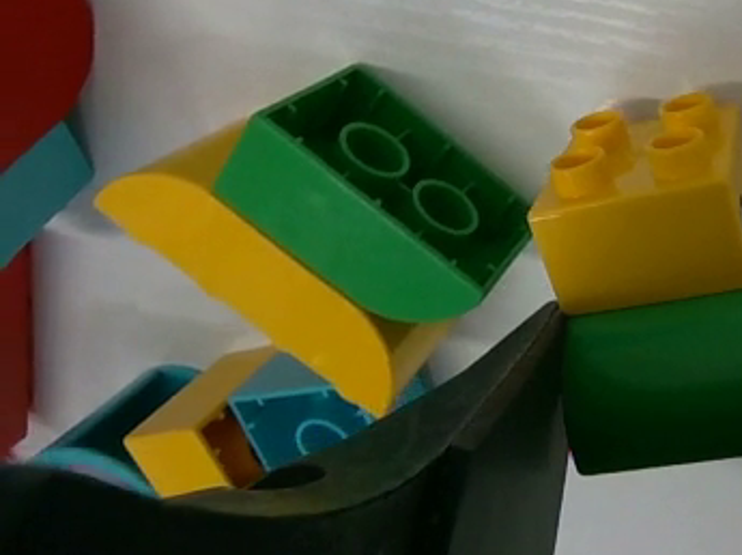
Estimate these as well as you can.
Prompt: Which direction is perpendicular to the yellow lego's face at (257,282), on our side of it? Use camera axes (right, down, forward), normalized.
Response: x=-0.47, y=0.48, z=-0.74

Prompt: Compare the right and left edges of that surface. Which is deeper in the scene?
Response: left

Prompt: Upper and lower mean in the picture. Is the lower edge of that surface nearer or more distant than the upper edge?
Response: more distant

